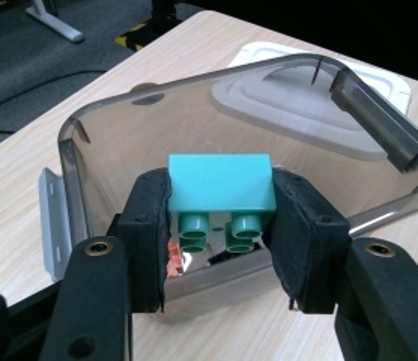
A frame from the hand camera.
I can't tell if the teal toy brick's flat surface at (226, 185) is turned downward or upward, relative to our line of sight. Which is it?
upward
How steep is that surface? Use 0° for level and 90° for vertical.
8 degrees
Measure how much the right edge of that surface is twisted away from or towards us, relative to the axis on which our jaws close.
away from us by 2 degrees
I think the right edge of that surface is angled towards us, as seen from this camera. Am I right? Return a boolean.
false
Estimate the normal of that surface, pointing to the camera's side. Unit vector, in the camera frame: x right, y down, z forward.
(0.09, -0.51, -0.86)
